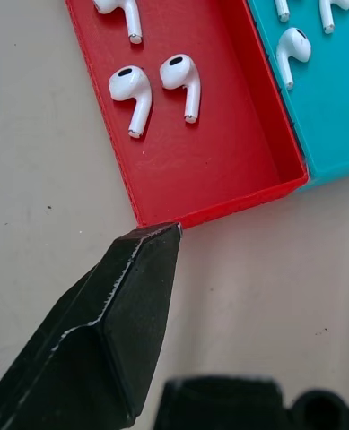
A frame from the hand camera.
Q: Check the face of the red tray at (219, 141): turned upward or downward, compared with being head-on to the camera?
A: Up
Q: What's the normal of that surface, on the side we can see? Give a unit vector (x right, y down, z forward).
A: x=-0.03, y=-0.17, z=-0.99
